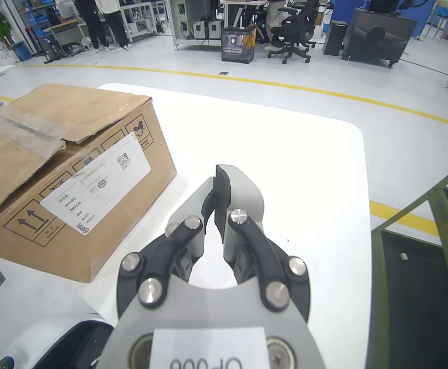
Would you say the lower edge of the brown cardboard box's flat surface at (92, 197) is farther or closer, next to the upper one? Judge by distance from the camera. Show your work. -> Normal (right, down, forward): (0.92, 0.30, -0.25)
Result: farther
